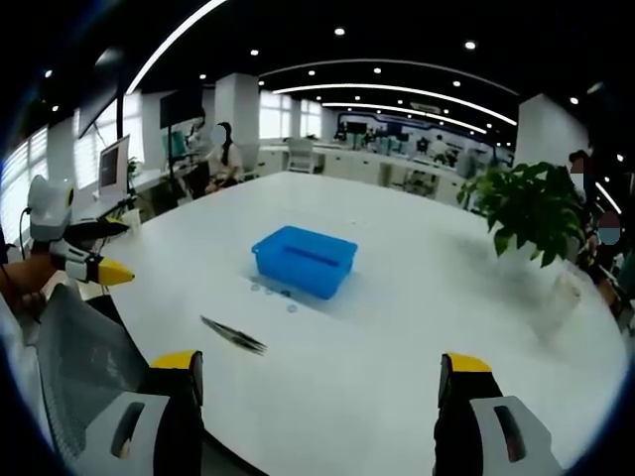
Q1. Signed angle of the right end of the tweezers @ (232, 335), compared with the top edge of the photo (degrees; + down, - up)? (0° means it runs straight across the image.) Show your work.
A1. Ends: right (265, 350); left (200, 318)
Result: 27

